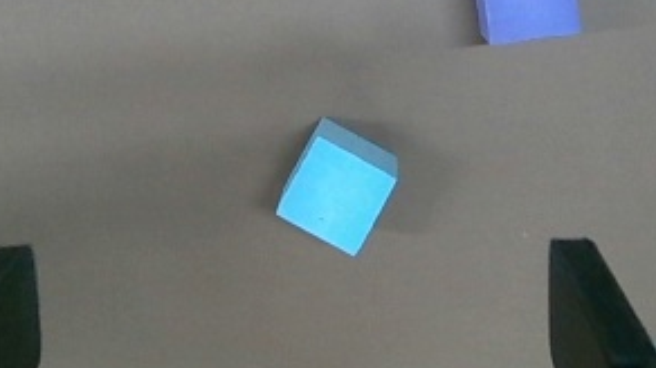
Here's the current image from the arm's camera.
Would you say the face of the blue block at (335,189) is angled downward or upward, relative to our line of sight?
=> down
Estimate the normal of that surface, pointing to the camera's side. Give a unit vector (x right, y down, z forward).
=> (-0.08, 0.28, -0.96)
